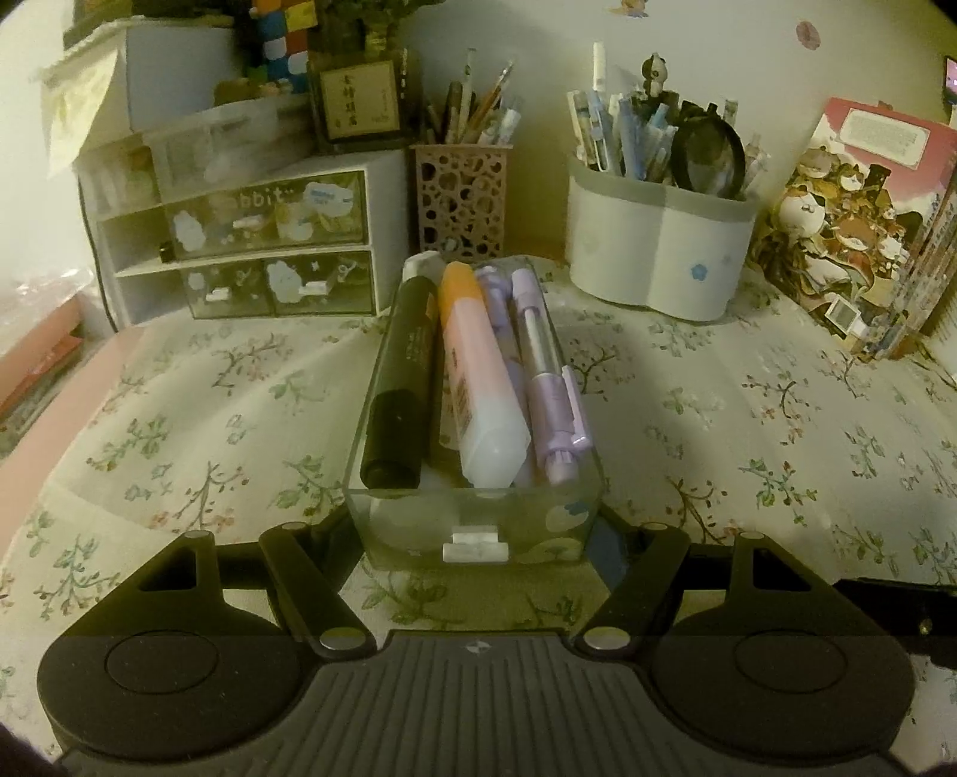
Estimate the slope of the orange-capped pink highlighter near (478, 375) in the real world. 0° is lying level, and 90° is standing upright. 3 deg
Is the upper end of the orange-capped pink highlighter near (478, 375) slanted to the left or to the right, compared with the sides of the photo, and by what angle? 13 deg left
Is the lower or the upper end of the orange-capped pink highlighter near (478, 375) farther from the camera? Upper
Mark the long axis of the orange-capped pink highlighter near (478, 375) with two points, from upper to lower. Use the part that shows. (453, 262) and (503, 488)
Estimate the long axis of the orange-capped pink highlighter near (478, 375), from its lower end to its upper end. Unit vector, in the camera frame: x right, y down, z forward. (-0.14, -0.65, 0.75)
